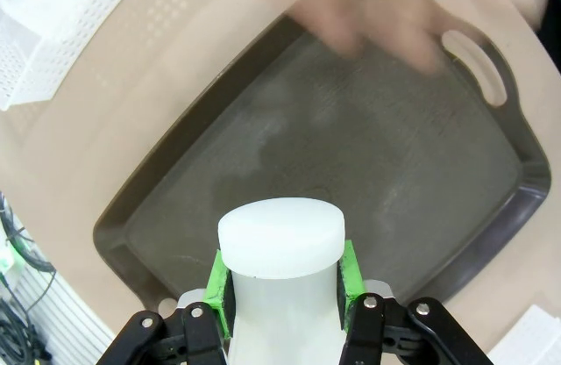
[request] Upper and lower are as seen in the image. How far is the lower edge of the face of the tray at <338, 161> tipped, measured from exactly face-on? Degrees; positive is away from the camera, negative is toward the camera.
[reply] 6
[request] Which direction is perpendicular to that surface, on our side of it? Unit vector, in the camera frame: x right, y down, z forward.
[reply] [-0.07, 0.17, -0.98]
